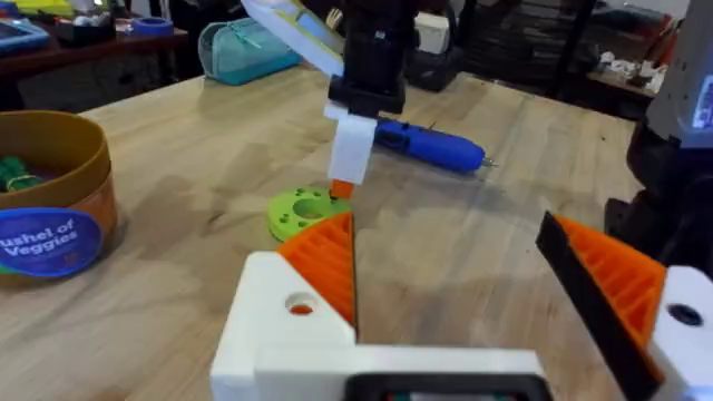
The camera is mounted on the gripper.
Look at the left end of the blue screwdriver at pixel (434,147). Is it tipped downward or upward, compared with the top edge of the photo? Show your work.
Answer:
Ends: left (376,129); right (495,166)
Result: up
